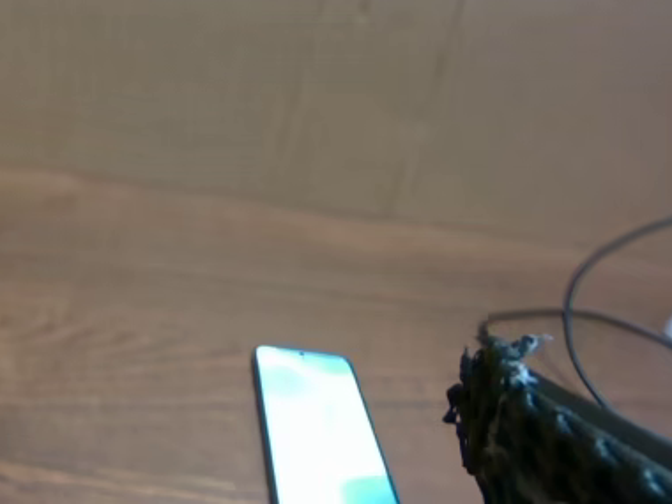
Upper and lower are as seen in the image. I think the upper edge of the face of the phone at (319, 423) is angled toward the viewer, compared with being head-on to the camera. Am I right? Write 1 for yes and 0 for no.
0
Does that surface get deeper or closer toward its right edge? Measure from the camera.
deeper
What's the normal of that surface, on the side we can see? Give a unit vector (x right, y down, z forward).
[0.29, -0.82, -0.49]
